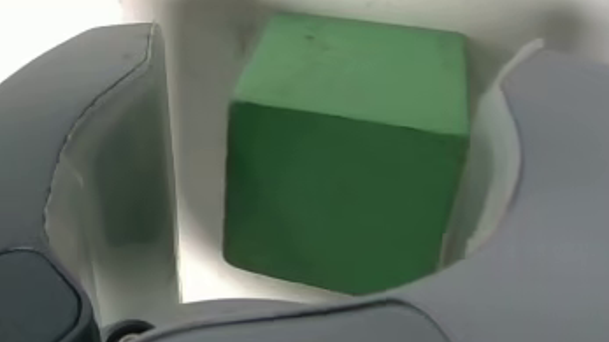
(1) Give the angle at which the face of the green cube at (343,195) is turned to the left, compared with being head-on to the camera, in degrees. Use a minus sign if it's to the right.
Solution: 7
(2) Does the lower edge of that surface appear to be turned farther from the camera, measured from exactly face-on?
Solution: Yes.
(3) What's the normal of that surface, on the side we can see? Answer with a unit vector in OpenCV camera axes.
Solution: (-0.15, 0.48, -0.87)
